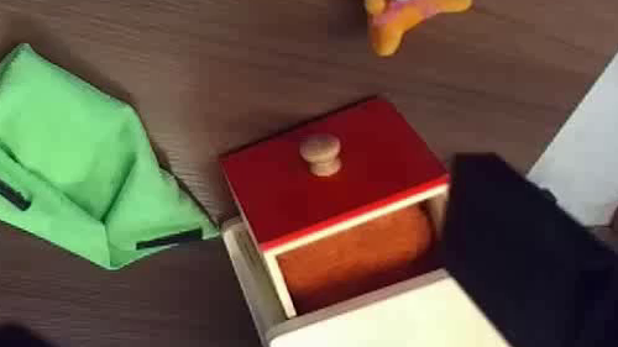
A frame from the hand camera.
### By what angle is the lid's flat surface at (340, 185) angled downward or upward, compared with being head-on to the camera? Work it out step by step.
Normal (right, down, forward): (-0.22, -0.70, -0.68)
Result: 45° up

